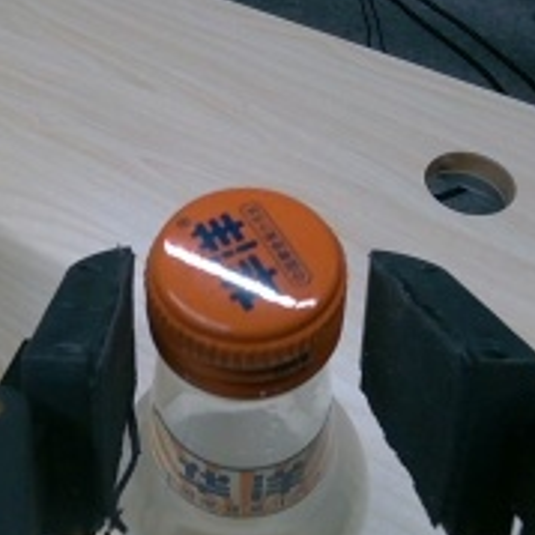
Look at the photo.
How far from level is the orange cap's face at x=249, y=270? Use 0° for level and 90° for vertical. 8 degrees
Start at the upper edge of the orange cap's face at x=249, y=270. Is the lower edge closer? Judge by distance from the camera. yes
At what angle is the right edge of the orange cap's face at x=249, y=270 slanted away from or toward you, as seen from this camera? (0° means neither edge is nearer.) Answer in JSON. {"direction": "away", "degrees": 4}
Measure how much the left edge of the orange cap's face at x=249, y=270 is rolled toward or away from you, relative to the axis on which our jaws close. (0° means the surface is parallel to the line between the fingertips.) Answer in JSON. {"direction": "away", "degrees": 1}
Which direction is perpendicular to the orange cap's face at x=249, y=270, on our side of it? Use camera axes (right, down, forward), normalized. (0.07, -0.70, -0.71)
